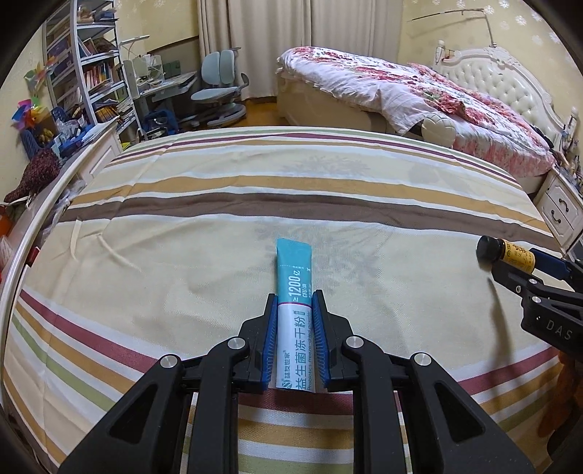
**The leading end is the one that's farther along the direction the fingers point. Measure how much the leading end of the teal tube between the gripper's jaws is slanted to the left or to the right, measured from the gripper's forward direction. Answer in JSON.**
{"direction": "none", "degrees": 0}

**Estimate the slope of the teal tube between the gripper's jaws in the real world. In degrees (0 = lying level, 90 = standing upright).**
5 degrees

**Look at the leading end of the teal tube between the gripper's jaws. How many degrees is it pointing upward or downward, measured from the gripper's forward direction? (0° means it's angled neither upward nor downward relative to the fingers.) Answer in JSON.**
{"direction": "up", "degrees": 32}

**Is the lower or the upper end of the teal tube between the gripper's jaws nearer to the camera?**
the lower end

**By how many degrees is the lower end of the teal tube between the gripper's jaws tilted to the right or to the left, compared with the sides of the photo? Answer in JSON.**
{"direction": "none", "degrees": 0}

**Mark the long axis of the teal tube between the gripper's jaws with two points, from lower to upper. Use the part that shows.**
x=296, y=392 and x=294, y=238

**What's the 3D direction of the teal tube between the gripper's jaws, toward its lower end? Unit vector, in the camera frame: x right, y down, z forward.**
[0.00, 0.71, -0.71]

